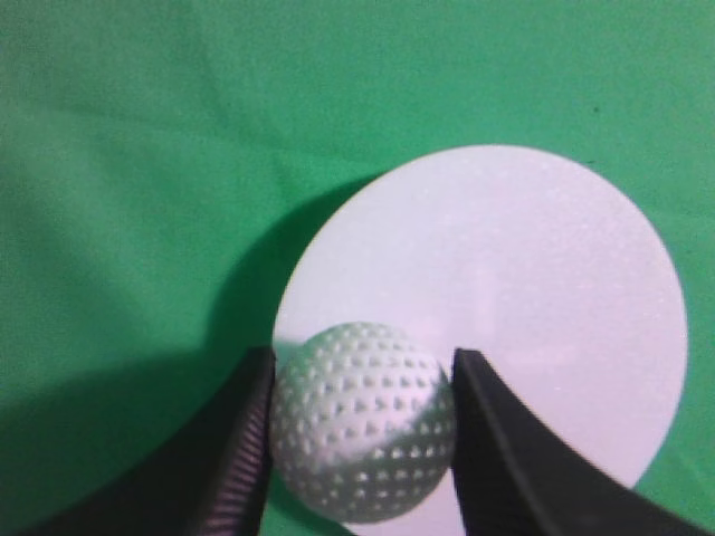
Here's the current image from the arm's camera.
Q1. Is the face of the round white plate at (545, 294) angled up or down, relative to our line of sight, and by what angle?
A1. 10° down.

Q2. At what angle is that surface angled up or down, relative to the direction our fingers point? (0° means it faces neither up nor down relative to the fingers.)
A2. 16° up.

